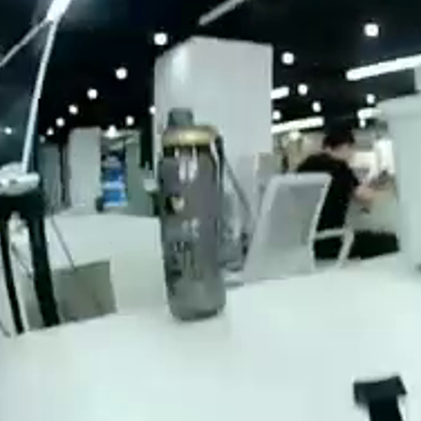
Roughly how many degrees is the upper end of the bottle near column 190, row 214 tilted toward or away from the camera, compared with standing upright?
Away from the camera by 4°
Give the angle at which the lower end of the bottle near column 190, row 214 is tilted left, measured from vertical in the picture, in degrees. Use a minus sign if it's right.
-2
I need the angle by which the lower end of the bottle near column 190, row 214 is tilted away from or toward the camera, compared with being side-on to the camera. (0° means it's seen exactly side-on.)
Toward the camera by 2°
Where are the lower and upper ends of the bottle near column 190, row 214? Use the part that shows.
column 197, row 319 and column 190, row 110
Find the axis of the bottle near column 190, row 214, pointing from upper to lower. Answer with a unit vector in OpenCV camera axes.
[0.03, 1.00, -0.04]
